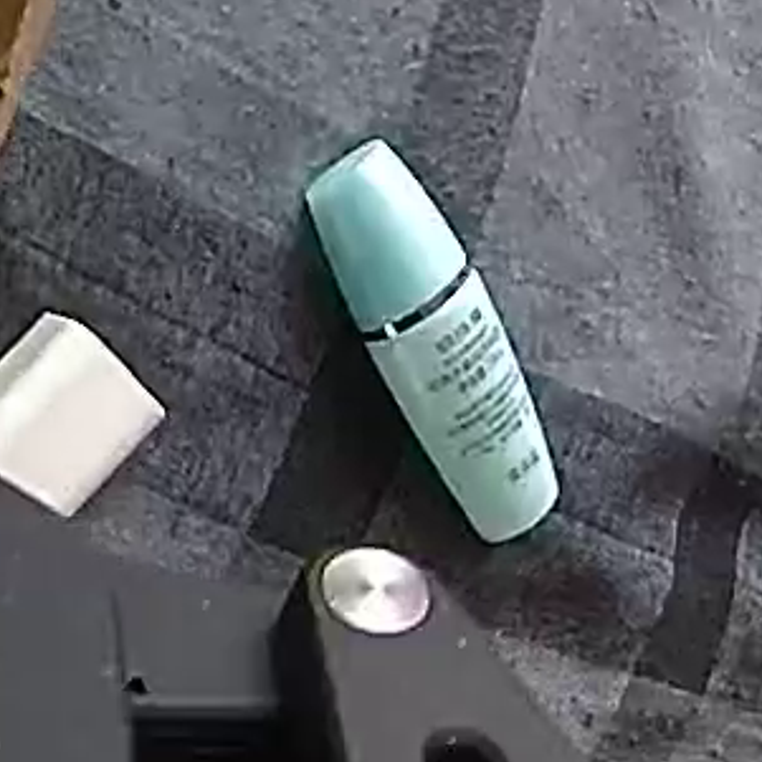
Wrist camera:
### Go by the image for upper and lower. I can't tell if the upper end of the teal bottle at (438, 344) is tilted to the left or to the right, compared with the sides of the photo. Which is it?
Left

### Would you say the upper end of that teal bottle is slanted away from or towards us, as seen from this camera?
Towards

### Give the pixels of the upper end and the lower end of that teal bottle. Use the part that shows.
(335, 158) and (530, 533)

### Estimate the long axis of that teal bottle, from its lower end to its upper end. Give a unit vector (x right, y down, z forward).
[-0.49, -0.82, -0.29]

